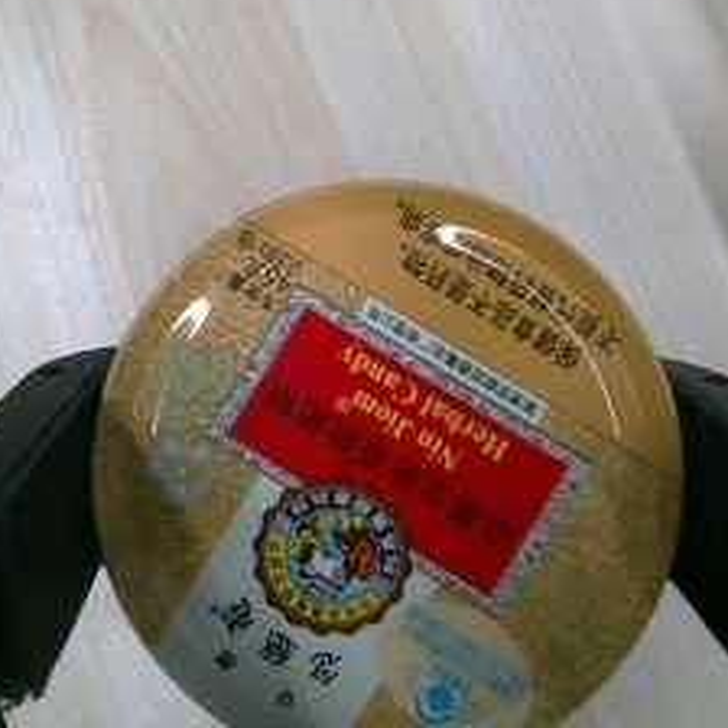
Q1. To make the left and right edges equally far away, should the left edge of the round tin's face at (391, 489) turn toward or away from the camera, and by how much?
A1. Turn it 5° away from the camera.

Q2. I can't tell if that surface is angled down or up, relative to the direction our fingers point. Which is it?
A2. Up.

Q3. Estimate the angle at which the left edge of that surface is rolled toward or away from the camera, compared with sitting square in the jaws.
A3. 3° away.

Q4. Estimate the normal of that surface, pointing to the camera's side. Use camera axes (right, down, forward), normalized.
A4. x=0.04, y=-0.01, z=-1.00

